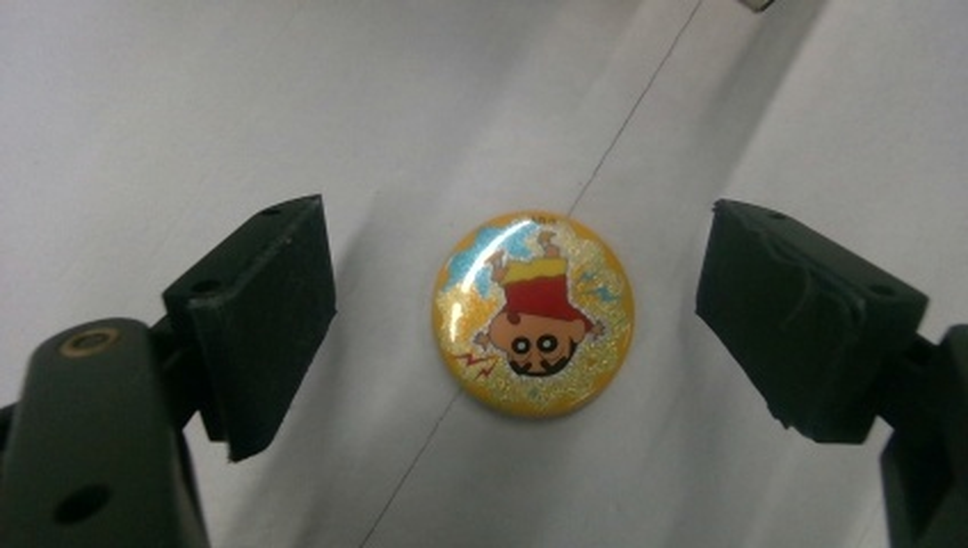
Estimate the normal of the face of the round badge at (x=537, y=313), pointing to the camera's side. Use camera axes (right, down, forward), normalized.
x=0.03, y=-0.11, z=-0.99

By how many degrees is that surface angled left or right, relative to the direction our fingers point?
Right by 2 deg.

